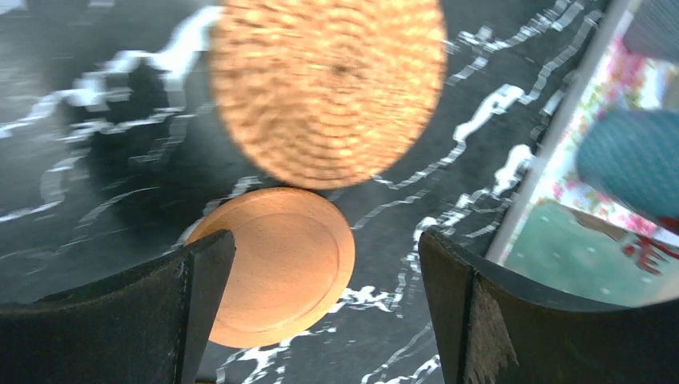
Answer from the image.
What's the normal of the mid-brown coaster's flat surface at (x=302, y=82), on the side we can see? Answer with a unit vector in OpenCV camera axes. [0.41, 0.39, -0.83]
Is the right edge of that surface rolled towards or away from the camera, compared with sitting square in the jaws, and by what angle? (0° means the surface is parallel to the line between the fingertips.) 23 degrees away from the camera
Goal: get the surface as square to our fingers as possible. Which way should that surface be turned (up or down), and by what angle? turn it 24 degrees down
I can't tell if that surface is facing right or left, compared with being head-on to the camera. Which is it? right
